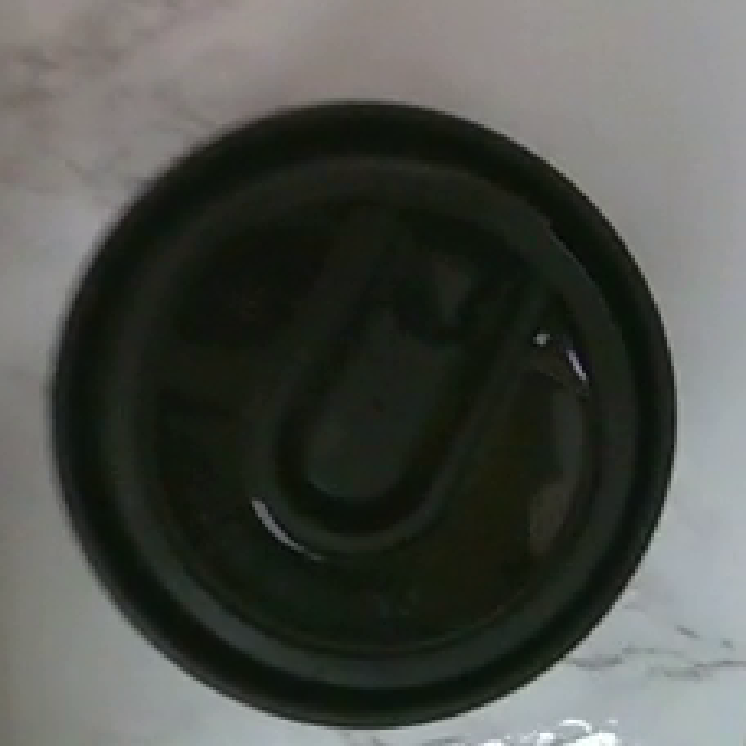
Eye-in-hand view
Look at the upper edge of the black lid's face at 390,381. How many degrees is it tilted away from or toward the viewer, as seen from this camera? Toward the viewer by 5°.
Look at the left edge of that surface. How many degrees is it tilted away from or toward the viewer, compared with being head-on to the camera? Away from the viewer by 3°.
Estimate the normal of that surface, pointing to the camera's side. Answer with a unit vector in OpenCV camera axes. x=-0.06, y=0.09, z=-0.99
